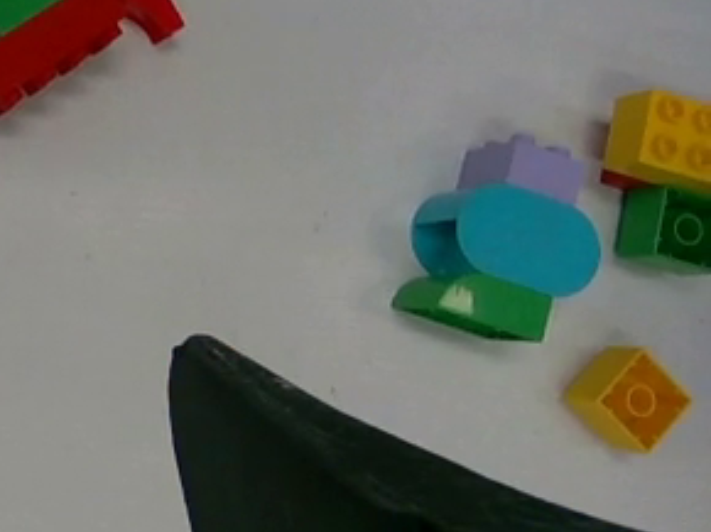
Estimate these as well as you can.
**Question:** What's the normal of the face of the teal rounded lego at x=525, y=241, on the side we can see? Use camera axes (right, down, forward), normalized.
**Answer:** (0.50, -0.04, -0.86)

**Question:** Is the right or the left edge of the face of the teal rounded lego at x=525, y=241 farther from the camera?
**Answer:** Right

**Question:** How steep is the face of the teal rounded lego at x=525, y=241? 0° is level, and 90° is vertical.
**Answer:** 0 degrees

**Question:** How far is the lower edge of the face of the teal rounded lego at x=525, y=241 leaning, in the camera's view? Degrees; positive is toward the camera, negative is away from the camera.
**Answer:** 5

